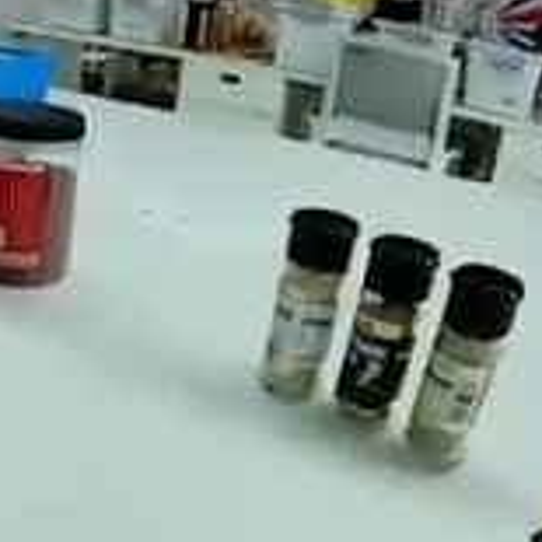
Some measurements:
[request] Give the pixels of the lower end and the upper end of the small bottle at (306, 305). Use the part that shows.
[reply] (282, 398) and (328, 210)
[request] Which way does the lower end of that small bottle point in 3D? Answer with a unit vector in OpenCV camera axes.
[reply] x=-0.20, y=0.92, z=0.32
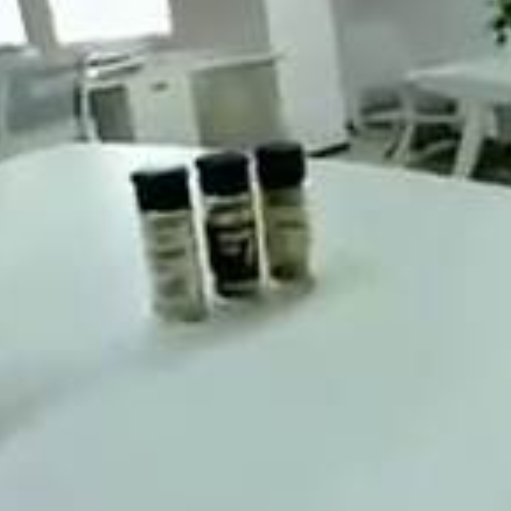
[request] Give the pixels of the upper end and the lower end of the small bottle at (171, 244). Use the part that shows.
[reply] (159, 167) and (182, 322)
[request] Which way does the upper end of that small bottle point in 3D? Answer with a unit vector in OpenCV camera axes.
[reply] x=-0.09, y=-0.96, z=-0.28
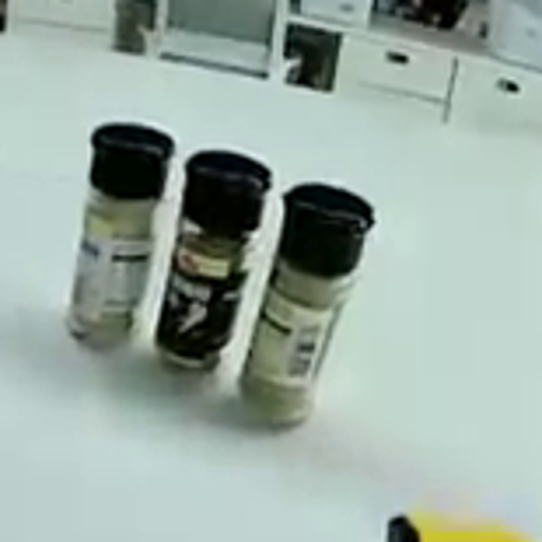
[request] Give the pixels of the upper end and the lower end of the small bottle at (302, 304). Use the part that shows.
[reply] (334, 187) and (264, 419)
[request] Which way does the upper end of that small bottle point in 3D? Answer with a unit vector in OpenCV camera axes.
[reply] x=0.24, y=-0.89, z=-0.40
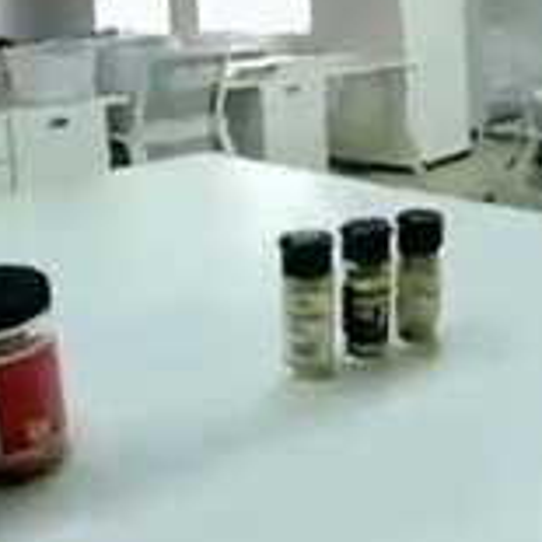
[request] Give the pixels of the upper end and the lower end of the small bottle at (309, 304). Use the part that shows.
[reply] (304, 231) and (312, 376)
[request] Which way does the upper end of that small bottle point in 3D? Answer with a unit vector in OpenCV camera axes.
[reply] x=-0.07, y=-0.95, z=-0.30
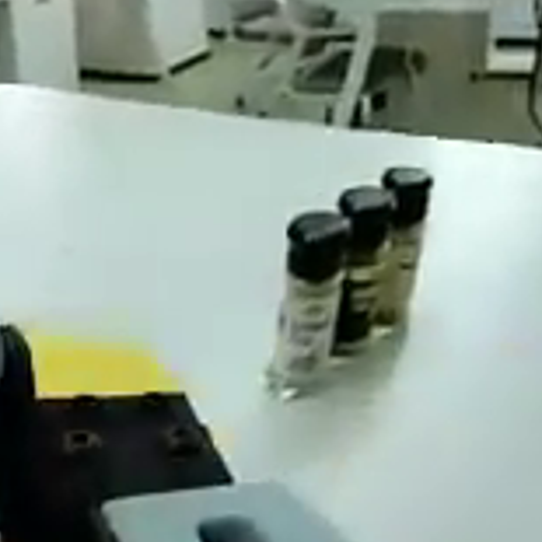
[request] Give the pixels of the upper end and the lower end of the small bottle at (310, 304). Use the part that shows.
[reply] (322, 211) and (291, 397)
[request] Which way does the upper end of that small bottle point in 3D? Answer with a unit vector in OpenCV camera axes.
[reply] x=0.06, y=-0.90, z=-0.42
